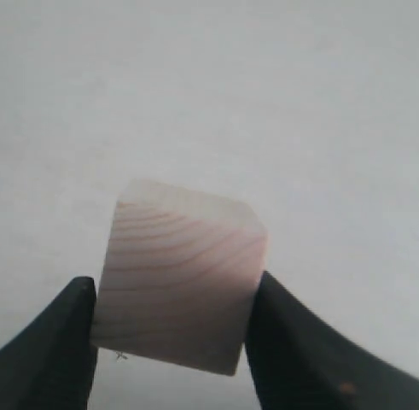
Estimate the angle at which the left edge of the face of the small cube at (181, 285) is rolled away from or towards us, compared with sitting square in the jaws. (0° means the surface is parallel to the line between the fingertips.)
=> Away from us by 4°.
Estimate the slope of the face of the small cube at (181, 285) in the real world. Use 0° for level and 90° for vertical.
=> 4°.
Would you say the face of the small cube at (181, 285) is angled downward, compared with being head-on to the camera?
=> Yes.
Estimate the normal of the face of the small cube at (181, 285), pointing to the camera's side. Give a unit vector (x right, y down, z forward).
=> (0.06, 0.10, -0.99)
